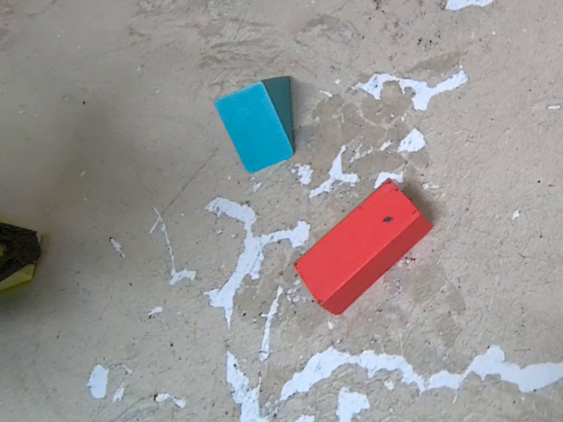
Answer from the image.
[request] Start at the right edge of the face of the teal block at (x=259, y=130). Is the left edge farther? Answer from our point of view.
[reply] Yes.
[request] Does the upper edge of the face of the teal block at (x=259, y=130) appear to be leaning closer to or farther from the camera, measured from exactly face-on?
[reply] Closer.
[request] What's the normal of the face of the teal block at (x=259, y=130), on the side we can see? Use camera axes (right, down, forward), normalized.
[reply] [-0.34, 0.27, -0.90]
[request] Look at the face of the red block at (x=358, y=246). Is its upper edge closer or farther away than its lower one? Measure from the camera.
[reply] Farther away.
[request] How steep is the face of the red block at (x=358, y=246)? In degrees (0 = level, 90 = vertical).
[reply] 0 deg.
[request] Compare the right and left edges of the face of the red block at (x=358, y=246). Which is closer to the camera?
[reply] Right.
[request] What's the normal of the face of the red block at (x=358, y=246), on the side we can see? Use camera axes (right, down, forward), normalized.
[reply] [-0.57, -0.44, -0.70]
